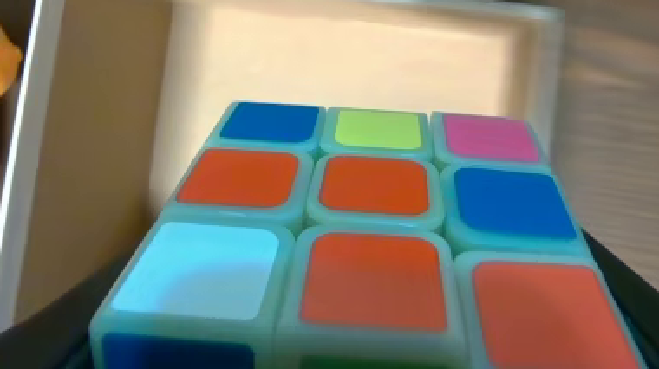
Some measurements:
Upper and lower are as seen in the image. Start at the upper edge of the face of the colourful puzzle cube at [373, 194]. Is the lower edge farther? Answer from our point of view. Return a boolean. false
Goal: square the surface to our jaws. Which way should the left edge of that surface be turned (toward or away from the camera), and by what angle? turn it 2° away from the camera
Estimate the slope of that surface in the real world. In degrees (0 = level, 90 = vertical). 66°
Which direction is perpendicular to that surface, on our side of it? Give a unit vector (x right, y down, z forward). [0.01, -0.83, -0.56]
